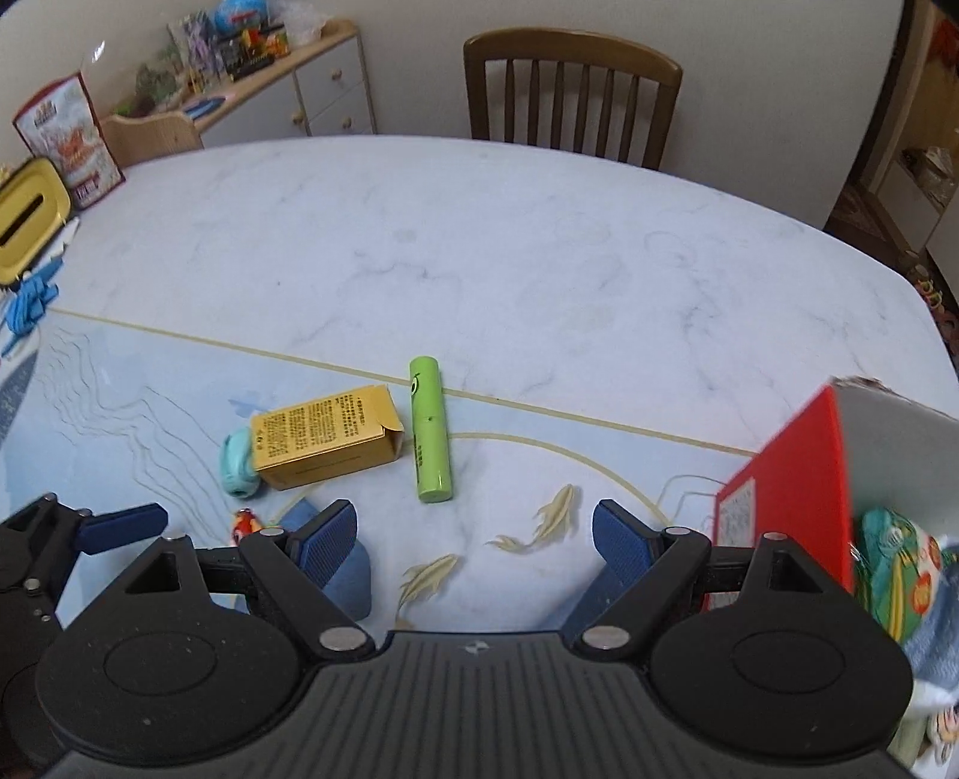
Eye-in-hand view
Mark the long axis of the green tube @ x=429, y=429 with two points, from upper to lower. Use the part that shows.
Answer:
x=423, y=356 and x=436, y=502
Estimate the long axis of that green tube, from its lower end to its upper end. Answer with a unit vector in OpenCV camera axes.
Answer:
[-0.13, -0.83, 0.54]
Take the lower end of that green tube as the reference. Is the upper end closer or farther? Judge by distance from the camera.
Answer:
farther
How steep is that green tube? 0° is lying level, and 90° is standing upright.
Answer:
0 degrees
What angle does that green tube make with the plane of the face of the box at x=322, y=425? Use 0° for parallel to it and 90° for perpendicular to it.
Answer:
0 degrees
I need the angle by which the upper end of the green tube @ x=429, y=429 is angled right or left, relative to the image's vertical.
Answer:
left by 5 degrees
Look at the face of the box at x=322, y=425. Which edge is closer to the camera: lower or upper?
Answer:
lower
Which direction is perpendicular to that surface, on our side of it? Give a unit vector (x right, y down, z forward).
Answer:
[-0.03, -0.53, -0.84]
